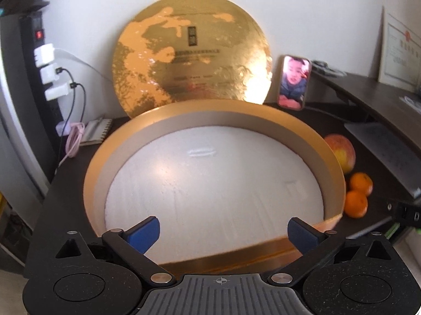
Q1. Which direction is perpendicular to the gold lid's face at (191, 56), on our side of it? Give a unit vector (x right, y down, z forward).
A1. x=0.17, y=0.31, z=-0.94

